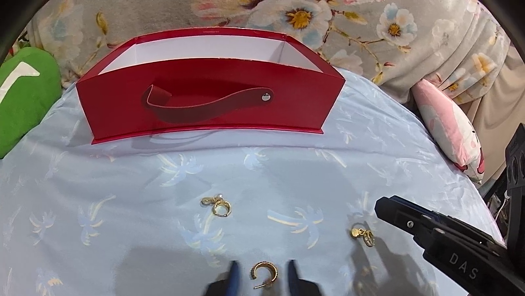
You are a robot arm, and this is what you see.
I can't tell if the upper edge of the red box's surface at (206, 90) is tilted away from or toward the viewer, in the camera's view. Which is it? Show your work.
Normal (right, down, forward): (0.20, 0.68, -0.71)
Result: toward
